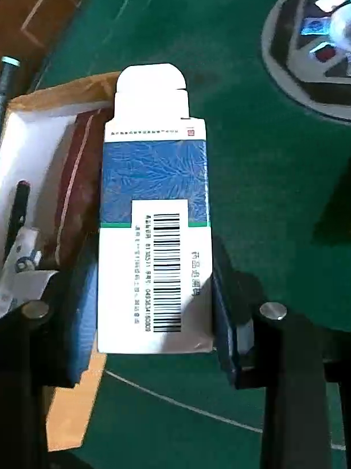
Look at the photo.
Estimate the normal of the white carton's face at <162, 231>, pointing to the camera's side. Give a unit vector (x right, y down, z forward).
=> [0.01, -0.16, -0.99]
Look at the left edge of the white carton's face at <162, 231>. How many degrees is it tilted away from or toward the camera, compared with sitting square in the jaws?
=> 3 degrees away
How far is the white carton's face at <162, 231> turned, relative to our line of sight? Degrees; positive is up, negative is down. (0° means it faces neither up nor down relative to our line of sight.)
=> 10
